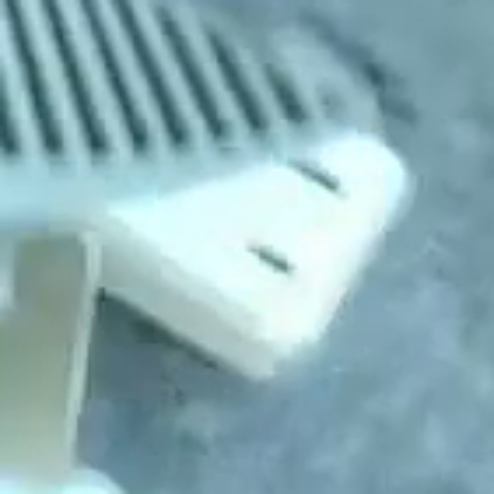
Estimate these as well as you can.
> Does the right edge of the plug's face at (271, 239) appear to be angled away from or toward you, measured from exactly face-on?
Away from me.
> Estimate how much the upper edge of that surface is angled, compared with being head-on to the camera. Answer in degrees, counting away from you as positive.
15
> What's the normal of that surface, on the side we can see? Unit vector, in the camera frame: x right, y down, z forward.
[0.23, -0.25, -0.94]
